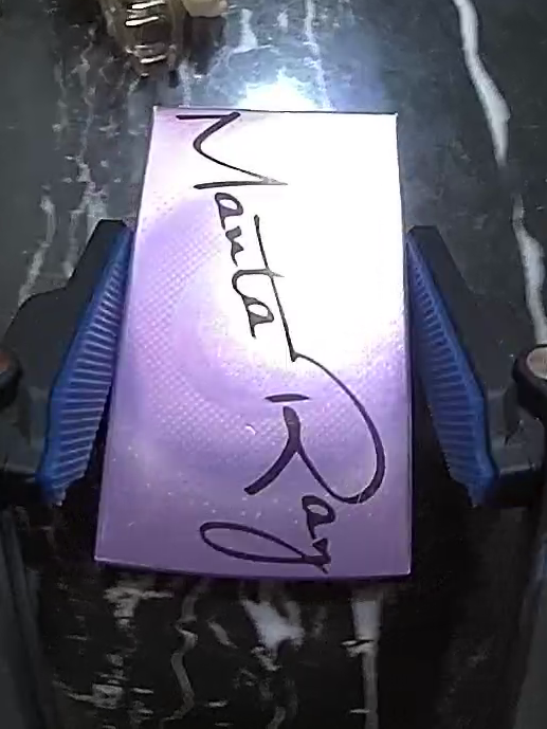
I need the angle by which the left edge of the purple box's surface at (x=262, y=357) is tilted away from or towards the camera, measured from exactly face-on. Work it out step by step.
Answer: Normal (right, down, forward): x=0.04, y=-0.17, z=-0.98
Result: 2° towards.
